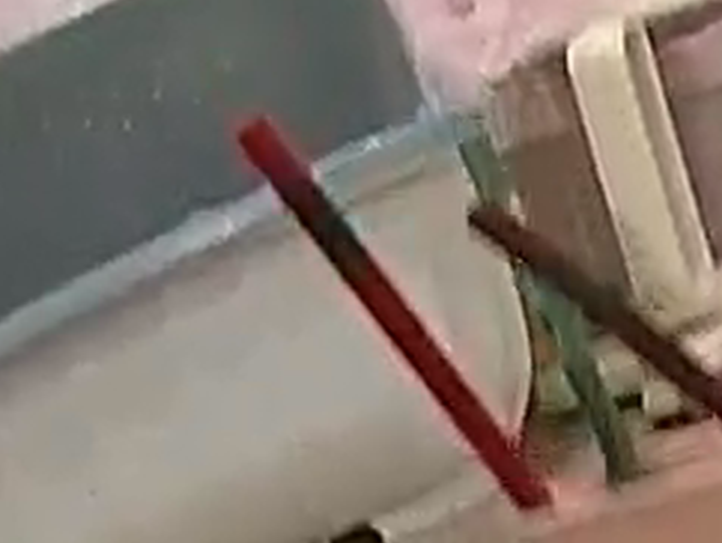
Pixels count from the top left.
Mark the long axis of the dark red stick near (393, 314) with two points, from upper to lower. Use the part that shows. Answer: (243, 120) and (545, 512)
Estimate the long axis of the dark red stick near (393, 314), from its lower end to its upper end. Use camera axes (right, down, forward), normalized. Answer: [-0.60, -0.80, -0.03]
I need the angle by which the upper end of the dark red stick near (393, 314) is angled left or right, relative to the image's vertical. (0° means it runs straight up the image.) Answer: left by 38 deg
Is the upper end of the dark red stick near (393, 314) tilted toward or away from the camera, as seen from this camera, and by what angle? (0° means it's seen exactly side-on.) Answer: toward by 4 deg
